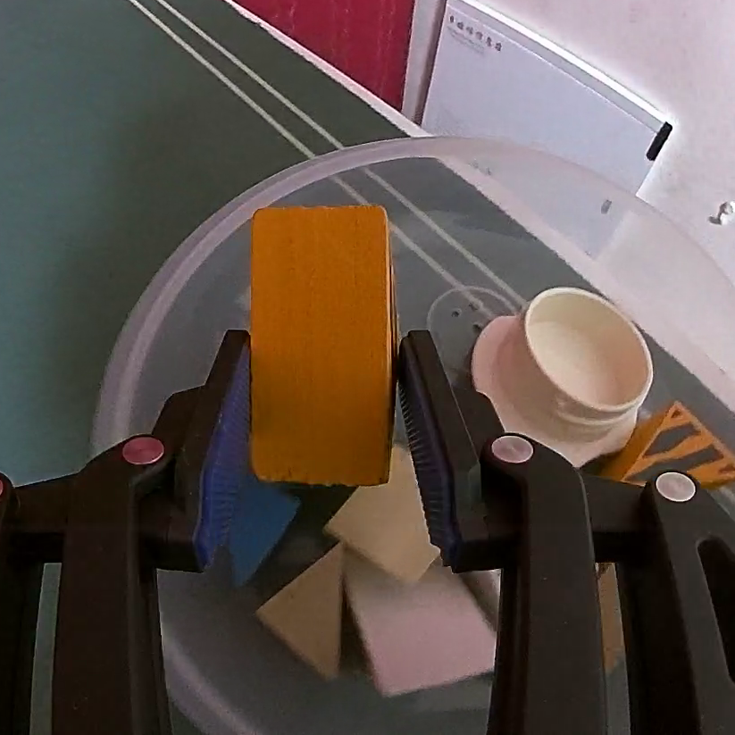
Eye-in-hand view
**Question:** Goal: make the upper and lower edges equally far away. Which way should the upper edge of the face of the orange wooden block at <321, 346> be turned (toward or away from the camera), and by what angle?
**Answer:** Turn it away from the camera by 3°

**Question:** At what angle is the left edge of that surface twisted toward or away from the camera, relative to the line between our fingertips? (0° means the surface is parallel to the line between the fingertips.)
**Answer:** Away from the camera by 8°

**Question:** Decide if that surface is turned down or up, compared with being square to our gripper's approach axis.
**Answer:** Up

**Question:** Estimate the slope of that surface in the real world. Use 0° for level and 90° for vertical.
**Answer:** 31°

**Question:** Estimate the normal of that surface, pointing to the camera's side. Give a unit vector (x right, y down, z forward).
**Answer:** x=-0.06, y=0.09, z=-0.99

